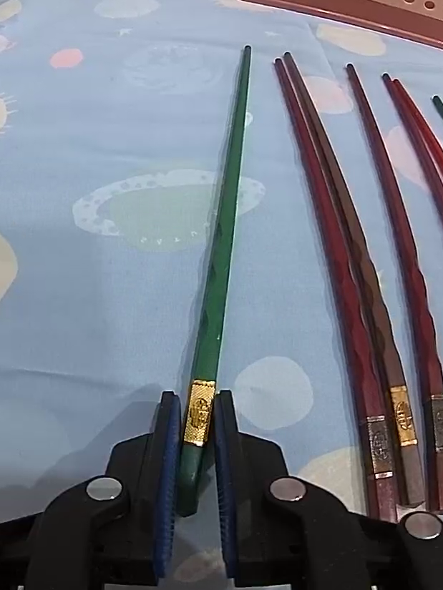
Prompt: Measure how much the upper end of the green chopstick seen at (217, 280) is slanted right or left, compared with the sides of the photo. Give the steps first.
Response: Ends: upper (247, 45); lower (182, 515)
Result: 8 deg right.

